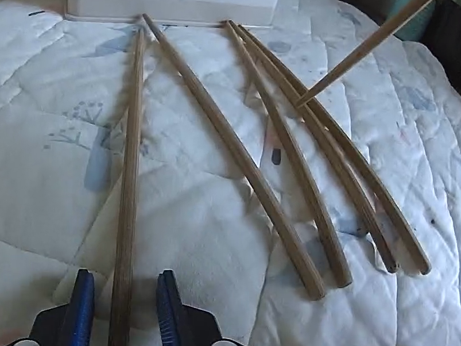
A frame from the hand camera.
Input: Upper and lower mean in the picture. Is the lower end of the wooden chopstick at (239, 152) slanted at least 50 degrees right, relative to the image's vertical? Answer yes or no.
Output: no
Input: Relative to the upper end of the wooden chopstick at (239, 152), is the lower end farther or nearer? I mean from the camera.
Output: nearer
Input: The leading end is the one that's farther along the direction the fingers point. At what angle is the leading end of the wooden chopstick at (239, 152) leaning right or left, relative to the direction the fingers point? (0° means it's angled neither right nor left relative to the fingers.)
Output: 20 degrees left
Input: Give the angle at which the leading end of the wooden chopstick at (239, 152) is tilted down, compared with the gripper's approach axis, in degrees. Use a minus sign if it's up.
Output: -38
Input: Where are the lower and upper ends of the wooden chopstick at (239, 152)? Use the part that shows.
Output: (319, 299) and (142, 15)
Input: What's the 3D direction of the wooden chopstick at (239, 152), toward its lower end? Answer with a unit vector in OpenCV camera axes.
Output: (0.43, 0.75, -0.51)
